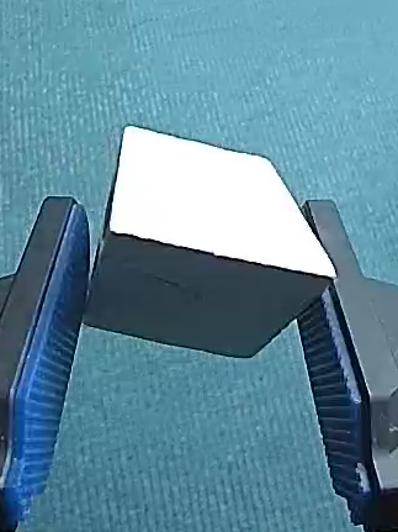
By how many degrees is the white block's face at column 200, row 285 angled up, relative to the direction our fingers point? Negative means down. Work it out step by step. Normal (right, down, forward): x=-0.11, y=0.84, z=-0.53
Fingers: x=-0.03, y=-0.56, z=0.83
Result: -24
